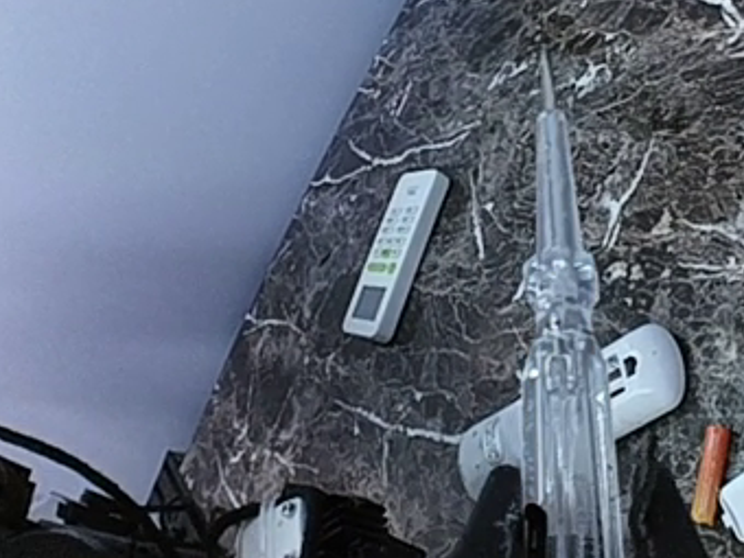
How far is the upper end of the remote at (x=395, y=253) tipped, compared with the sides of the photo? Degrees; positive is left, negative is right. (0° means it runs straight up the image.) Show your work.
Ends: upper (x=430, y=168); lower (x=362, y=338)
Result: -22

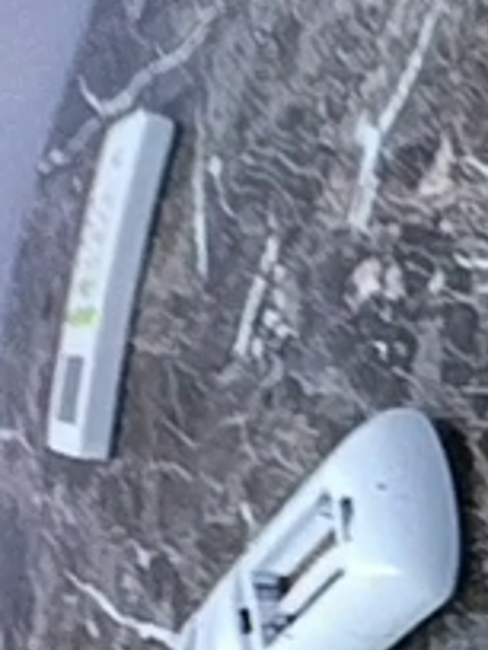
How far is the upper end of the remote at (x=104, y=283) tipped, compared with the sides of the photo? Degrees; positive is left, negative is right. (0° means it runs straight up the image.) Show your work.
Ends: upper (x=144, y=111); lower (x=78, y=457)
Result: -11

